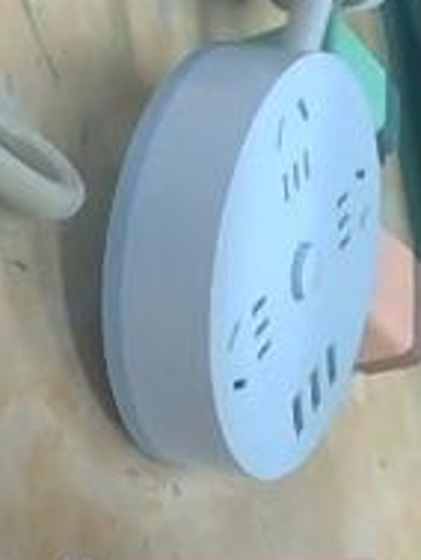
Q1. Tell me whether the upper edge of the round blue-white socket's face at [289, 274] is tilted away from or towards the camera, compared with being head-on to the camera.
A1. towards

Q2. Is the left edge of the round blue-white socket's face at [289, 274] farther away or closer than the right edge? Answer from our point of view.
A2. closer

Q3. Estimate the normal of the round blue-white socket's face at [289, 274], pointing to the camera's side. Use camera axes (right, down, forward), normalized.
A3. (0.89, 0.12, -0.44)

